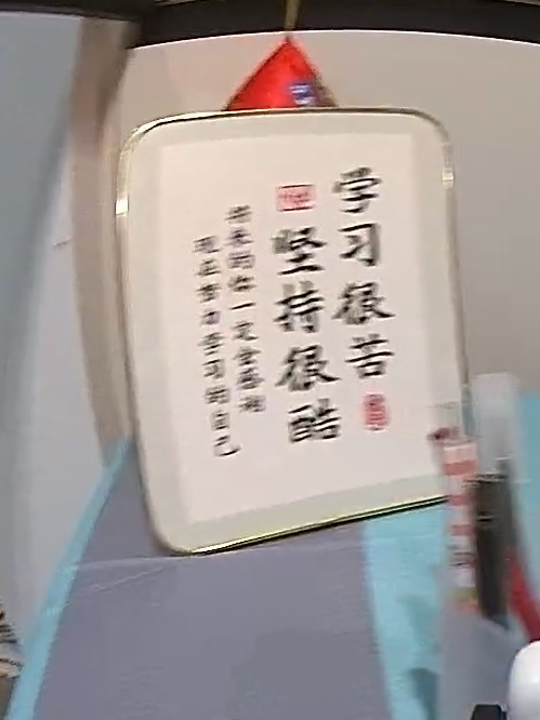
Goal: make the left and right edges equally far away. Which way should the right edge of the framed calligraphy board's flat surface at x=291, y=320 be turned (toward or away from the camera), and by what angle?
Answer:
Turn it toward the camera by 9 degrees
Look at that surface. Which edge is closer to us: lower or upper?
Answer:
The lower edge
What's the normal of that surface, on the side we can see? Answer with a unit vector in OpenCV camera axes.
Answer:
[0.13, -0.09, -0.99]
